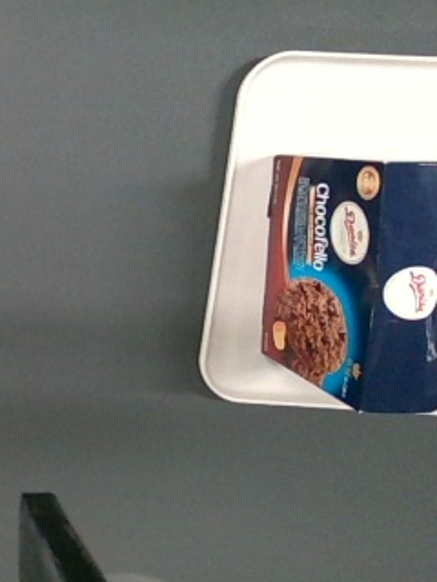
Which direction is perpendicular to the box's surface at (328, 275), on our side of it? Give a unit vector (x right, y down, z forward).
[-0.92, -0.03, -0.38]
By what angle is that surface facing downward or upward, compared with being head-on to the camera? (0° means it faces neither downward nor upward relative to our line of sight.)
upward by 4°
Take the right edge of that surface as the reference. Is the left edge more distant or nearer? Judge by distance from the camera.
more distant
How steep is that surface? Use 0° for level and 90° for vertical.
87°
